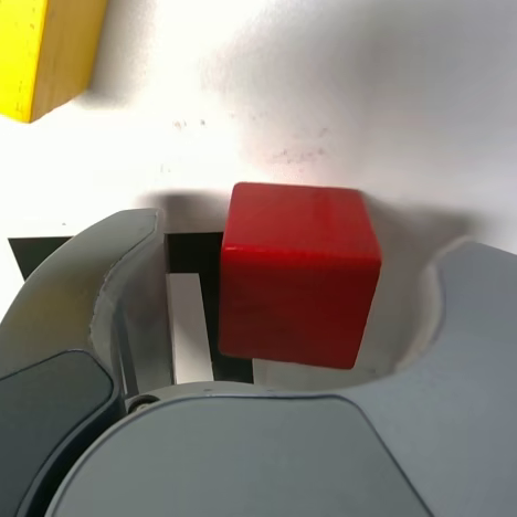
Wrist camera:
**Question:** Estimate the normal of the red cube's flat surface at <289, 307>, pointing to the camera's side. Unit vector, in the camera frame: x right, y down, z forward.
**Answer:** [-0.07, 0.55, -0.83]

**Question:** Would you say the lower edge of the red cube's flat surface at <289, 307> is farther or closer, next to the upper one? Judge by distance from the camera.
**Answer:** farther

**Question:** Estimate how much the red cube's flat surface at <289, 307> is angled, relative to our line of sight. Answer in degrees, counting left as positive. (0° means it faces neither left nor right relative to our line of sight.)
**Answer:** 2

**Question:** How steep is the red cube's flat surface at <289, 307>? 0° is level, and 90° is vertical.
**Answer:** 2°

